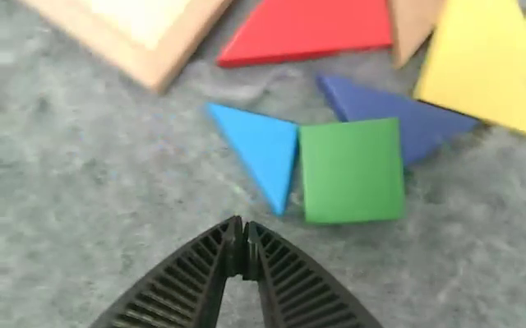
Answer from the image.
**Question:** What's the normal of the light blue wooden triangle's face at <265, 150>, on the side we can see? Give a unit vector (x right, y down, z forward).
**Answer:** (0.08, -0.11, -0.99)

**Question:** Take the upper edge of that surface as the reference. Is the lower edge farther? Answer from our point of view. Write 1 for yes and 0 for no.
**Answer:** 0

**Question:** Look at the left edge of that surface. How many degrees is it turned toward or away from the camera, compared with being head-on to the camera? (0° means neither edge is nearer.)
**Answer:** 5 deg toward the camera

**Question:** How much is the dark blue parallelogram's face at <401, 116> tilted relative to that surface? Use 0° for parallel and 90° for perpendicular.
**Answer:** 3 deg

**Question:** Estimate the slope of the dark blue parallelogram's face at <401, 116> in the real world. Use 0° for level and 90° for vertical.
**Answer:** 3 deg

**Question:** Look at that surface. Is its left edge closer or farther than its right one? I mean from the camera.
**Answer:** closer

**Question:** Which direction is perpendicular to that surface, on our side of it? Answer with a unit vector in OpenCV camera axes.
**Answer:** (0.09, -0.06, -0.99)

